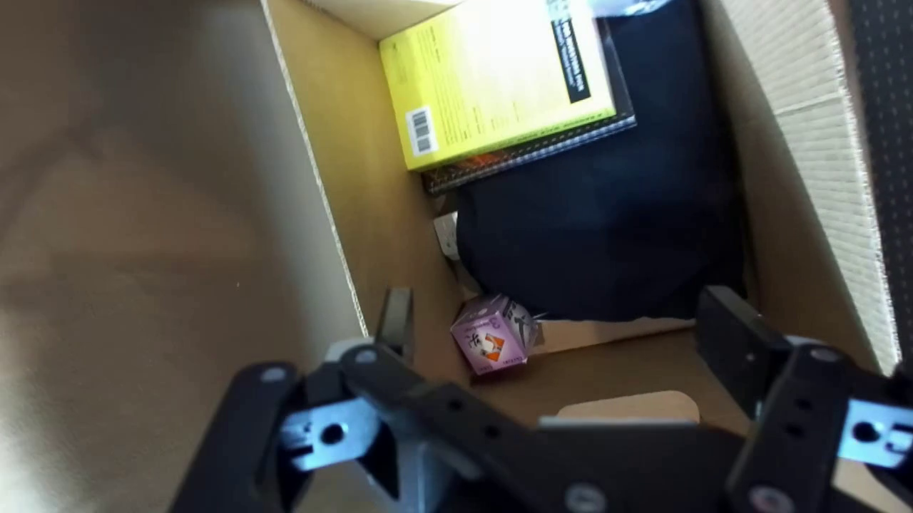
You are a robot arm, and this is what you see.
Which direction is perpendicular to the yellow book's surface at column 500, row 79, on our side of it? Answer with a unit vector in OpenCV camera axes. [-0.39, 0.06, -0.92]
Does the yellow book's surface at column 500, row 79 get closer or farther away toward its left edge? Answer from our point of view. Farther away
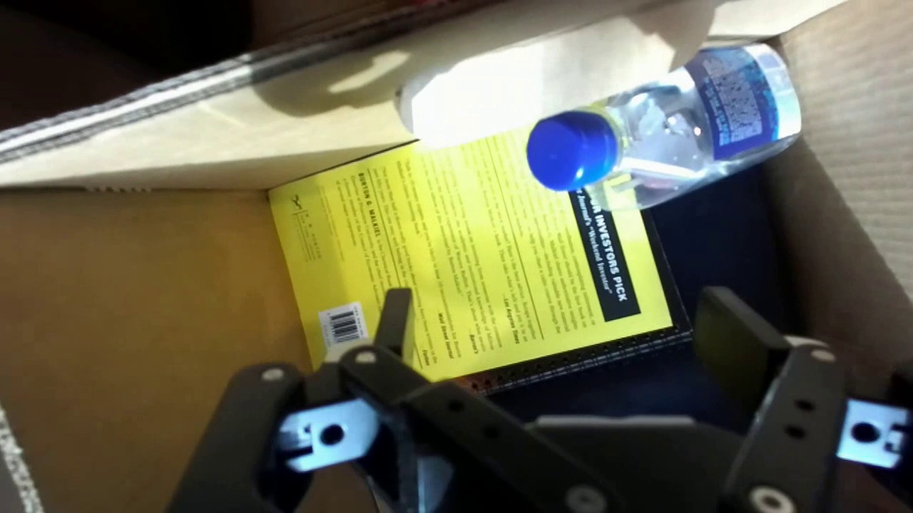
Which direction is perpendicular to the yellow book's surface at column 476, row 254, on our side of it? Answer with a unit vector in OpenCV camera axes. [-0.17, 0.02, -0.99]
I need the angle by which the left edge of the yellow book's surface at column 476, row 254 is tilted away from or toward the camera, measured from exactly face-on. 7° away
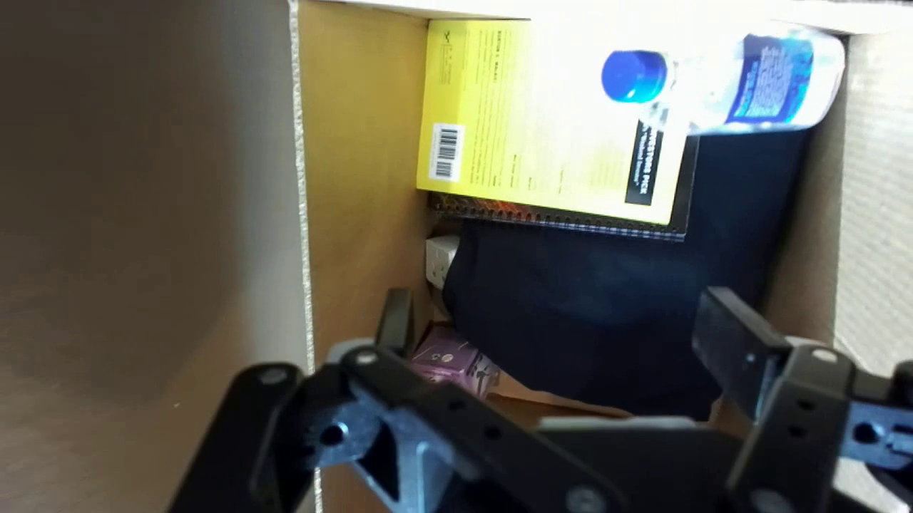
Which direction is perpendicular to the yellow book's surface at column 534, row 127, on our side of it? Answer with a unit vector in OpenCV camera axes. [-0.35, 0.18, -0.92]
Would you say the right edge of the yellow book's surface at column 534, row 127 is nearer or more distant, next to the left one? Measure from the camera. Nearer
